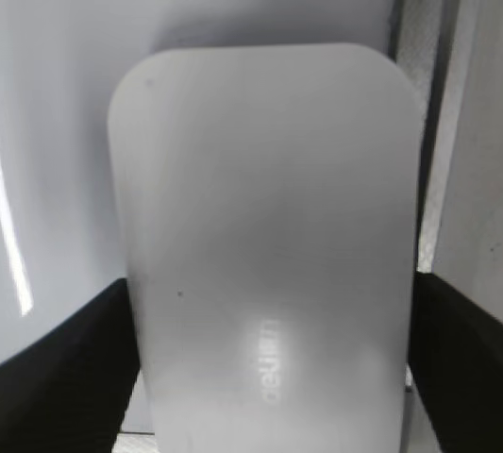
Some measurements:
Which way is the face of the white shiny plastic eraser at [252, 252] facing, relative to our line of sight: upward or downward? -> downward
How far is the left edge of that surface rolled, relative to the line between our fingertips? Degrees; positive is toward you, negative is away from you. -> -3
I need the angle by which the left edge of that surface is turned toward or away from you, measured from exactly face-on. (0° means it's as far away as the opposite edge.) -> away from me by 5°
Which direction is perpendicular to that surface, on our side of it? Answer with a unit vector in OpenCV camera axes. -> (-0.08, 0.33, -0.94)
